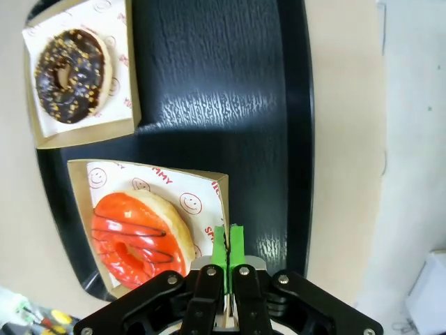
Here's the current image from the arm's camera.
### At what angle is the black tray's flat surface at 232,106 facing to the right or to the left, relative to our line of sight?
5 deg left

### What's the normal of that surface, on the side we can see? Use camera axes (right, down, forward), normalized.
(-0.12, 0.28, -0.95)

